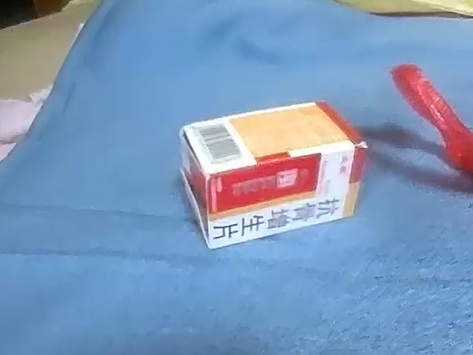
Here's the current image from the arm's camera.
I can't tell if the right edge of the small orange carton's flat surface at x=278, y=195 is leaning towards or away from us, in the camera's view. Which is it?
away from us

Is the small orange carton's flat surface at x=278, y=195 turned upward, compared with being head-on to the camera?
no

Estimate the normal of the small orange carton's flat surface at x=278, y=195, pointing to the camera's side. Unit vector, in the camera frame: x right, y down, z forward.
(0.30, 0.52, -0.80)

